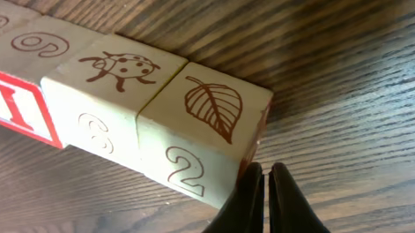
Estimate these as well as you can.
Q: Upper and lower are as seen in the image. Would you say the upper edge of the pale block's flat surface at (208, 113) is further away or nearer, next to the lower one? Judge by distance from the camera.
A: Further away
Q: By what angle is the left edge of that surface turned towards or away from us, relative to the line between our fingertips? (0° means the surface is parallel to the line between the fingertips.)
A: 10 degrees towards
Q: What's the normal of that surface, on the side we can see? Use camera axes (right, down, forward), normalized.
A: [0.03, -0.63, -0.78]
